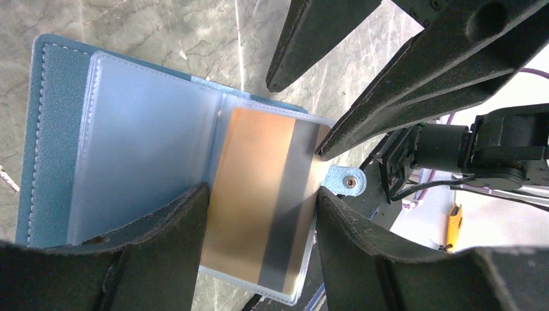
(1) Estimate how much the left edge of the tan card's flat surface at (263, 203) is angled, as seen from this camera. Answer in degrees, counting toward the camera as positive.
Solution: -14
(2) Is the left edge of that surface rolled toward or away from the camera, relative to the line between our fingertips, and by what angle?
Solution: 12 degrees away from the camera
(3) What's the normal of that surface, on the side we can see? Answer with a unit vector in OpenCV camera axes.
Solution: [-0.20, -0.14, -0.97]
